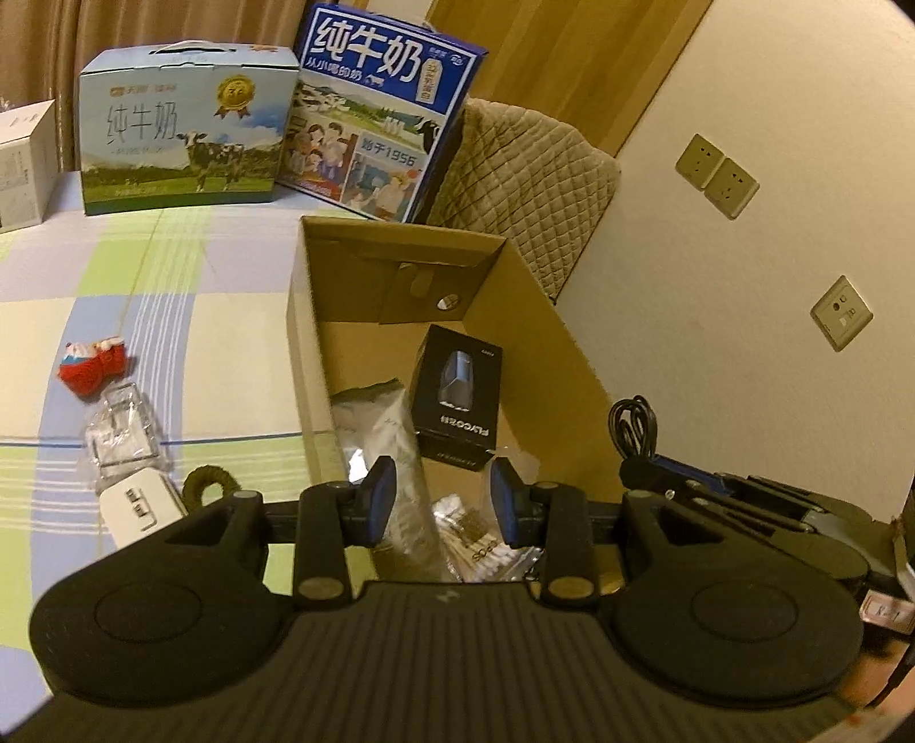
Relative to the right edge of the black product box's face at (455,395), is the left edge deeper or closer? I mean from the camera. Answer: closer
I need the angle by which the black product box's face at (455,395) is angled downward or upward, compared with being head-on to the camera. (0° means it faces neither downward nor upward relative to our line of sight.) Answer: 36 degrees up
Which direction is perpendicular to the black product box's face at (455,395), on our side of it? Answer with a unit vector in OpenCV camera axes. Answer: x=0.36, y=-0.59, z=-0.72
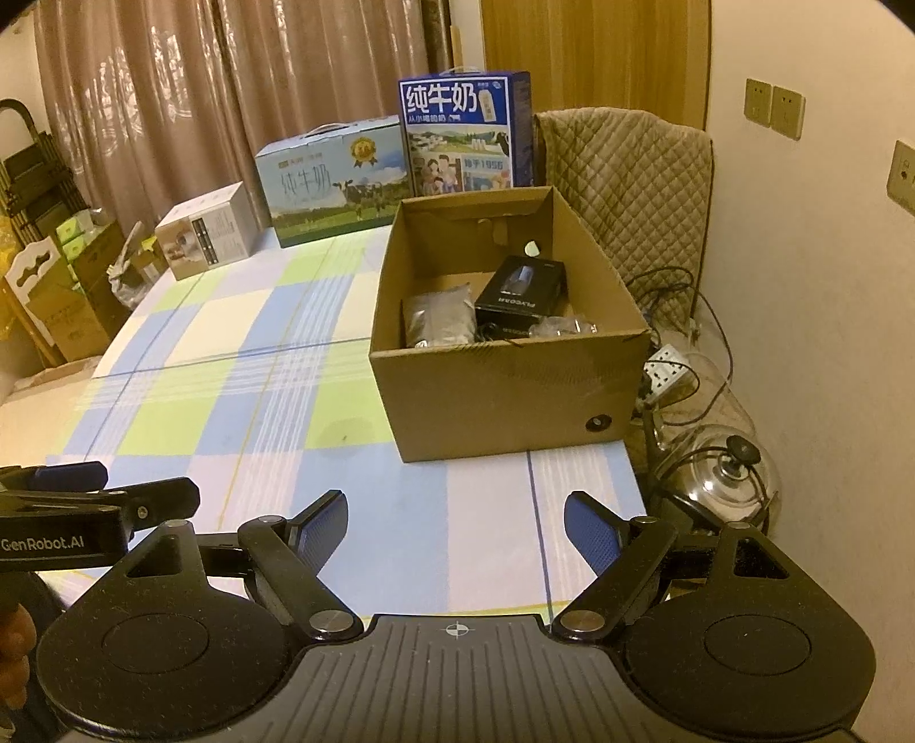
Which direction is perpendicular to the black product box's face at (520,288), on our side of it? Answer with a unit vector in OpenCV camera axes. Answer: x=-0.12, y=-0.72, z=-0.68
